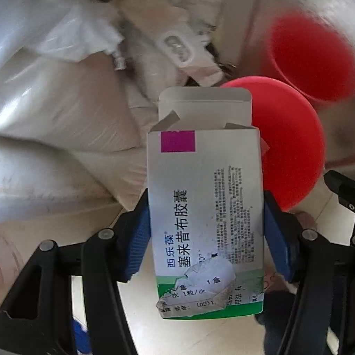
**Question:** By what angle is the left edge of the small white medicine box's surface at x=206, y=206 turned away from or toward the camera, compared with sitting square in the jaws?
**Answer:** 4° toward the camera

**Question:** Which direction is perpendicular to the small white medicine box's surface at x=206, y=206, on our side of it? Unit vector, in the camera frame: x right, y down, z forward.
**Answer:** (-0.06, -0.03, -1.00)

